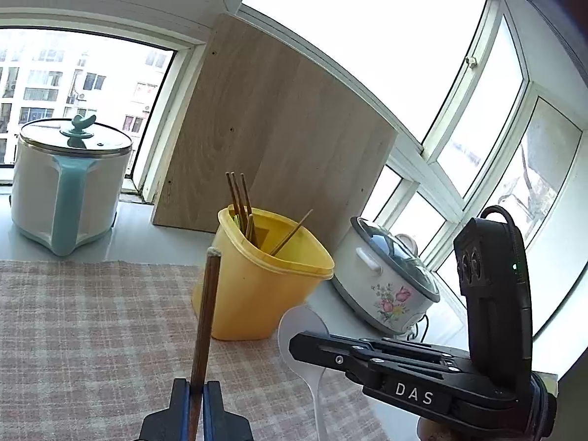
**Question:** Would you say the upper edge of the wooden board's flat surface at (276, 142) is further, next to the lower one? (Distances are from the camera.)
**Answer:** no

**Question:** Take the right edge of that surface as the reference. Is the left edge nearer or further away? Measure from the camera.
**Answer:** nearer

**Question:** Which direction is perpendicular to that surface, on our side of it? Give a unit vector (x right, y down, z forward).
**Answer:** [0.59, 0.42, -0.69]

